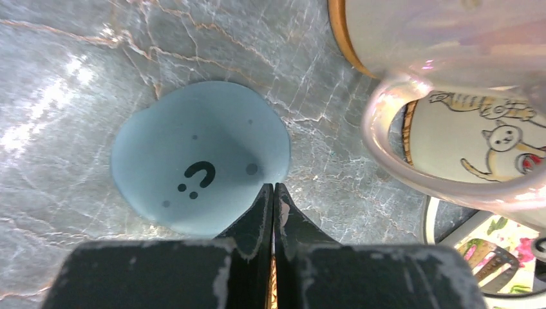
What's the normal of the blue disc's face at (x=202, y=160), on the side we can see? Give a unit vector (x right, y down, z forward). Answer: x=0.40, y=0.29, z=-0.87
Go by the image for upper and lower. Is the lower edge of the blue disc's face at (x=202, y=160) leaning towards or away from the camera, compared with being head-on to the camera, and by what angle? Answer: away by 18°
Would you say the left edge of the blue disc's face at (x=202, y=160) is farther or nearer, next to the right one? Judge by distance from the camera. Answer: nearer
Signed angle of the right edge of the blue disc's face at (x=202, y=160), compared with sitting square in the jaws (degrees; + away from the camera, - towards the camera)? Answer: 24
